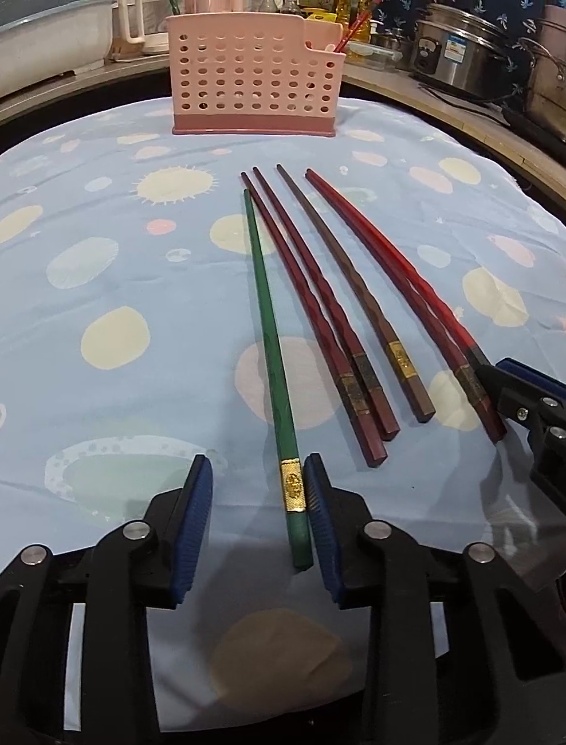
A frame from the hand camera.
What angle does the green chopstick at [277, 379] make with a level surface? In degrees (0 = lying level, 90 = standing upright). 2 deg
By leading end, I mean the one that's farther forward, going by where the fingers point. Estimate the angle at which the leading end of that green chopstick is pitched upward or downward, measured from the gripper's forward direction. Up by 40 deg
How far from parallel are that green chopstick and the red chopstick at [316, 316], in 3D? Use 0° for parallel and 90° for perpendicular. 8 deg
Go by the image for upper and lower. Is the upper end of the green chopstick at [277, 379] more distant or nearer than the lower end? More distant
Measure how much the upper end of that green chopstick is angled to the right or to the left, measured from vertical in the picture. Left by 9 deg
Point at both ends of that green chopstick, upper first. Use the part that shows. [245, 189] and [304, 570]
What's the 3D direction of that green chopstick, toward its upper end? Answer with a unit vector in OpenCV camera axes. x=-0.14, y=-0.82, z=0.55
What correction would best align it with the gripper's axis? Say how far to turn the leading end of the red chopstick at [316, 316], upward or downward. Turn it down by 41 deg
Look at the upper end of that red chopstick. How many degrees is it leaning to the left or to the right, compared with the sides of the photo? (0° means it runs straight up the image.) Left by 25 deg
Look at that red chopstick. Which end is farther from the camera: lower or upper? Upper
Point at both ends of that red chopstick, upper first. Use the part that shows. [243, 172] and [379, 465]
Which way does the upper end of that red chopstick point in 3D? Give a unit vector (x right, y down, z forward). x=-0.27, y=-0.81, z=0.52
